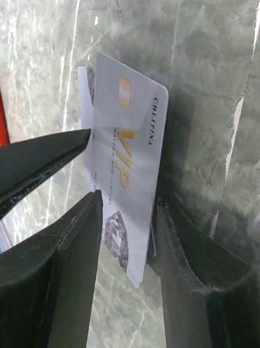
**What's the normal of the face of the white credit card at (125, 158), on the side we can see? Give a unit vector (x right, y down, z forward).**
[-0.85, 0.20, -0.49]

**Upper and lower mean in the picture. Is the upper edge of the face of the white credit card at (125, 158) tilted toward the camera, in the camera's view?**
Yes

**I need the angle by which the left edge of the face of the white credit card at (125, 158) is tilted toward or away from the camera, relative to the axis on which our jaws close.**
56° away from the camera

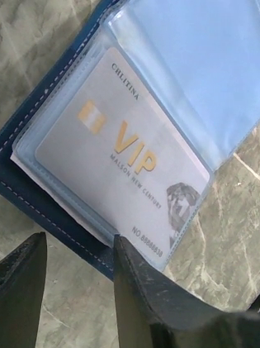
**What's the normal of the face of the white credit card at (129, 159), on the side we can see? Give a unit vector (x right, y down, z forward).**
[0.64, 0.09, -0.76]

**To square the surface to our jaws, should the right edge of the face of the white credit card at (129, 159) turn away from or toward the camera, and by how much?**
Turn it 35° toward the camera

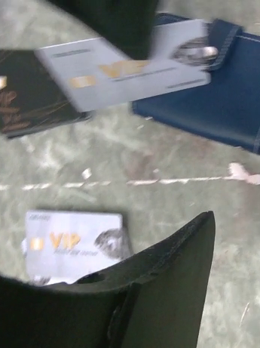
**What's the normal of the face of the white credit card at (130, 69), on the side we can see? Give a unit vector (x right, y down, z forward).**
[0.19, 0.85, -0.49]

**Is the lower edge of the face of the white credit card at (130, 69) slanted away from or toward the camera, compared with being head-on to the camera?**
Away from the camera

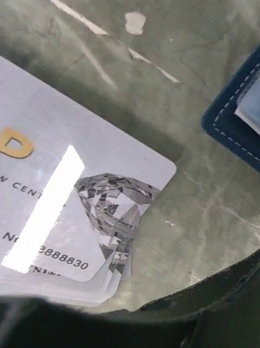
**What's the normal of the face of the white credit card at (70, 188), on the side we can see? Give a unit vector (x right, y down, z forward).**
[-0.07, 0.28, -0.96]

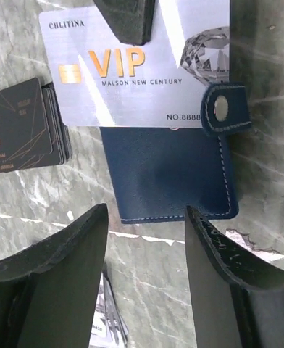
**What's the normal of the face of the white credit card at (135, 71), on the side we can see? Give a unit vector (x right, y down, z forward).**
[-0.40, 0.38, -0.83]

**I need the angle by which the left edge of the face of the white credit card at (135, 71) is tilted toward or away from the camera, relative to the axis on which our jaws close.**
20° away from the camera

